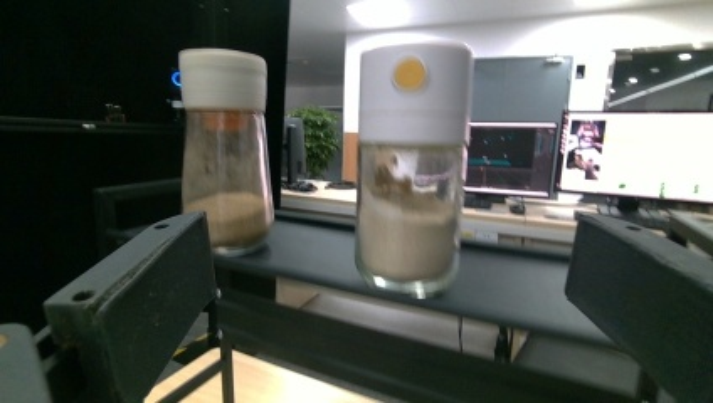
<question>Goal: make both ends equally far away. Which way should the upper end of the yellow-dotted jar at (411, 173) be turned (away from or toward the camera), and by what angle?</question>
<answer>turn it 5° away from the camera</answer>
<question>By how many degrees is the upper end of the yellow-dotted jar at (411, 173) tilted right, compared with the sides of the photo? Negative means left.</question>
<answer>1</answer>
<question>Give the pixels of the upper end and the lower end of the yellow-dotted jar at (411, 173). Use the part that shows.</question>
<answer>(413, 43) and (409, 297)</answer>
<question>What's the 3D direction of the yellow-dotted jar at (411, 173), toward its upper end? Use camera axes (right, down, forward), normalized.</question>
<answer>(0.00, -0.99, -0.15)</answer>
